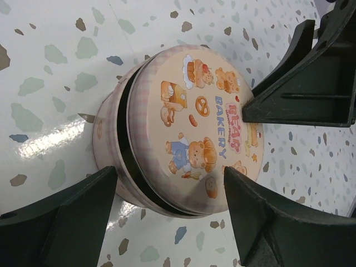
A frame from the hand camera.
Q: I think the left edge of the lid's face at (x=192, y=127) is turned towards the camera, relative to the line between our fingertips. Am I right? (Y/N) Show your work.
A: Normal (right, down, forward): x=0.58, y=-0.19, z=-0.79
Line between the fingertips: x=1.00, y=0.00, z=0.00
Result: Y
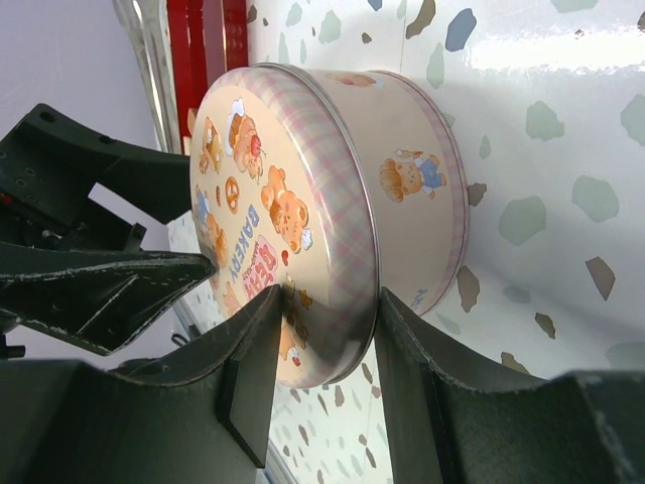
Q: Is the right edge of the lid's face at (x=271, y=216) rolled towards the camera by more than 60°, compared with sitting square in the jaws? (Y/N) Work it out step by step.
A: Normal (right, down, forward): x=-0.79, y=0.20, z=-0.58
Line between the fingertips: x=1.00, y=0.00, z=-0.02
Result: N
